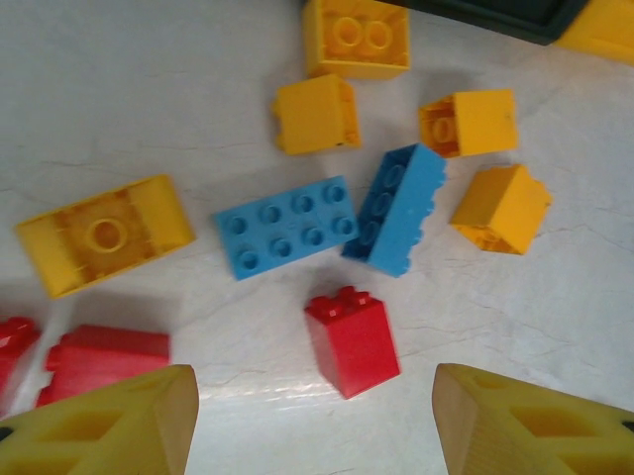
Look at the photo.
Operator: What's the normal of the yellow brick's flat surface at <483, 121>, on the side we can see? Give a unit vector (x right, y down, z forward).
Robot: x=0.35, y=0.05, z=-0.93
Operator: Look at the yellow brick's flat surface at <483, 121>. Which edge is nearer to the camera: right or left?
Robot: the left edge
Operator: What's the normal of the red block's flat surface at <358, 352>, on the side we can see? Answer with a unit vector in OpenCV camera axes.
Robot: x=0.36, y=0.04, z=-0.93
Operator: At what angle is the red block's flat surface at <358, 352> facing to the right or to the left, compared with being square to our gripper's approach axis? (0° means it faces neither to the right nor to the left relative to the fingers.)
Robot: to the right by 22°
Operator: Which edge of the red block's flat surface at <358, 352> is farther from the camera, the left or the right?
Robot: the right edge
